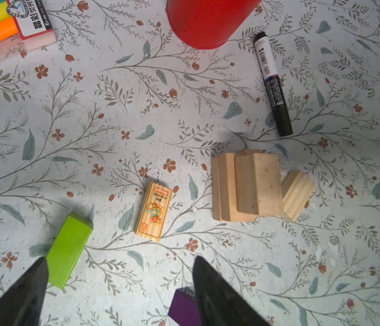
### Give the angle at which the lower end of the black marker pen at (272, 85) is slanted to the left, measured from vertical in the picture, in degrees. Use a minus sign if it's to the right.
-16

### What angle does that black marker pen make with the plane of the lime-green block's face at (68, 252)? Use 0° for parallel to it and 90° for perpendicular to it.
0 deg

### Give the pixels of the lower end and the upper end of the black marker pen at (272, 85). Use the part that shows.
(286, 135) and (258, 33)

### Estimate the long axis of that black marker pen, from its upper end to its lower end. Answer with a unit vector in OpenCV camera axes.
x=0.22, y=0.97, z=-0.01

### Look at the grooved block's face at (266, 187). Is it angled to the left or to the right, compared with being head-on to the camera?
right

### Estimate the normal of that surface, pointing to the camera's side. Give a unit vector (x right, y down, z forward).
x=0.45, y=-0.14, z=-0.88

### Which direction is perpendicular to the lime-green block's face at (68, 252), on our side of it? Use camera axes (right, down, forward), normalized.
x=0.49, y=-0.12, z=-0.87

